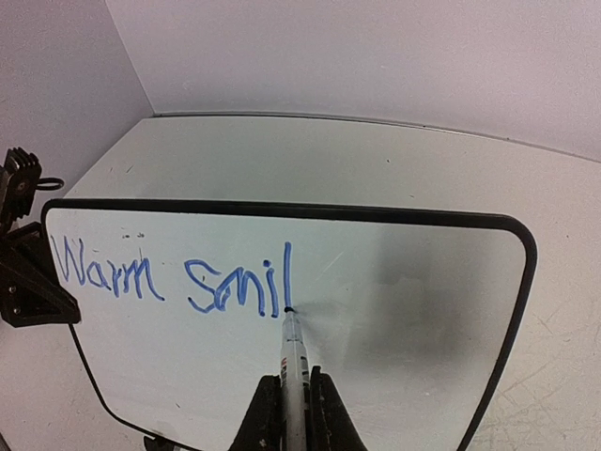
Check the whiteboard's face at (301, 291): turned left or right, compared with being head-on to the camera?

Left

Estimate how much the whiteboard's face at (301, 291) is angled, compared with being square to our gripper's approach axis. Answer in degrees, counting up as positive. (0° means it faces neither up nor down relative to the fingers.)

10

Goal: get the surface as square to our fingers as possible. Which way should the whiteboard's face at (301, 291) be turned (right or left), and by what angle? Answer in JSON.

{"turn": "right", "degrees": 14}

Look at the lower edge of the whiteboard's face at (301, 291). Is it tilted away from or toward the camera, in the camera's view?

Away

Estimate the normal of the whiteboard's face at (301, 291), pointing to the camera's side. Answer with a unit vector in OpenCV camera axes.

[-0.22, 0.27, -0.94]

